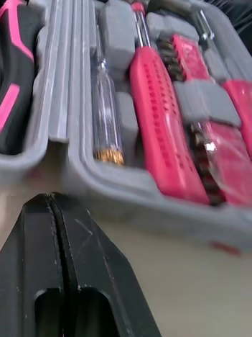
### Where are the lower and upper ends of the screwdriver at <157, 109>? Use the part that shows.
<179, 208> and <133, 3>

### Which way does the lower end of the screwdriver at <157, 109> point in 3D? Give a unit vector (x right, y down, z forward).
x=0.08, y=0.79, z=-0.61

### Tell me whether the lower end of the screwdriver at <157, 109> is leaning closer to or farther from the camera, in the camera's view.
closer to the camera

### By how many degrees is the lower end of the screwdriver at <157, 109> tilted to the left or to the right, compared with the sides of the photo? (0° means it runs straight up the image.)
to the right by 13 deg

